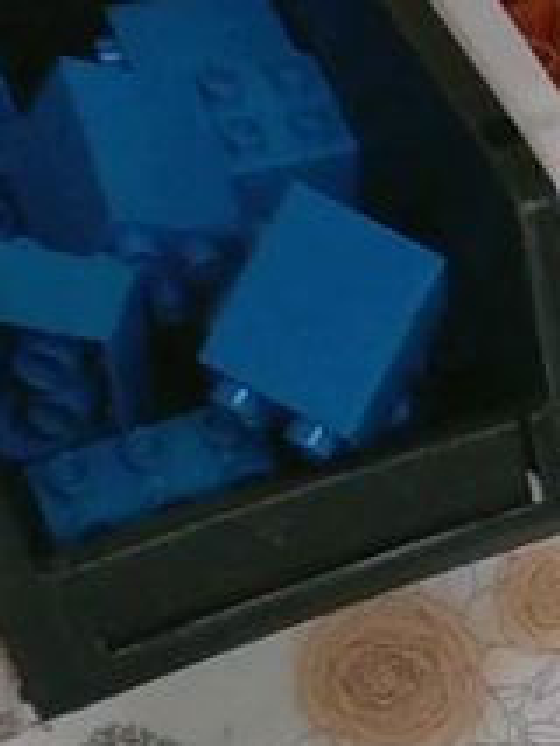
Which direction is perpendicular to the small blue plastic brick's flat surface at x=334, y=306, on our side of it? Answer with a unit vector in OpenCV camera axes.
[-0.14, -0.27, -0.95]
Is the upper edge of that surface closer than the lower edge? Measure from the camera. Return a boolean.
false
